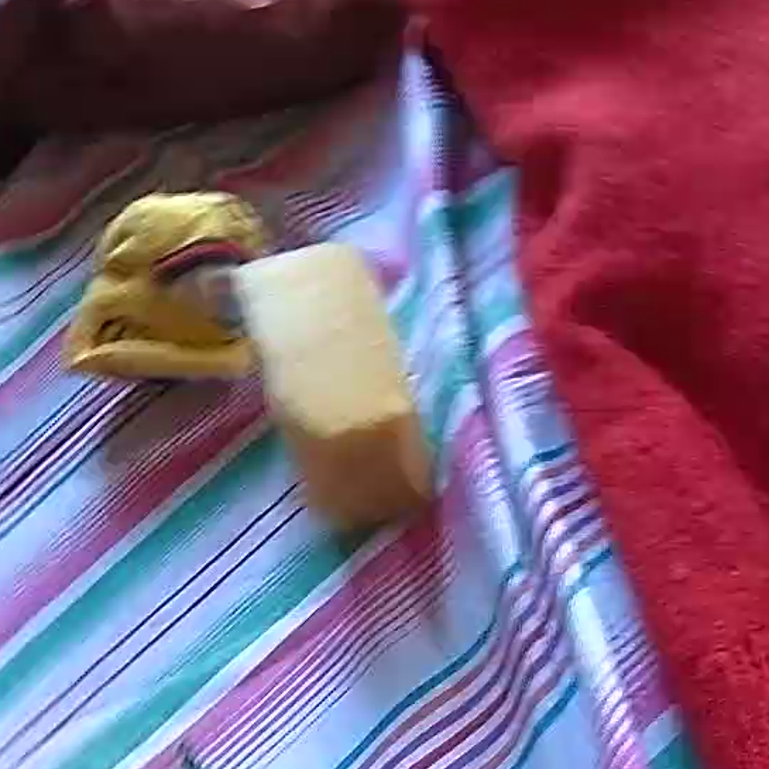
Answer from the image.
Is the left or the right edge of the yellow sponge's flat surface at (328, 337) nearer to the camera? right
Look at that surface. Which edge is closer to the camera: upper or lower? lower
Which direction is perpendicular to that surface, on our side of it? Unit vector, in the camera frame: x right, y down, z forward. x=-0.26, y=-0.60, z=-0.76
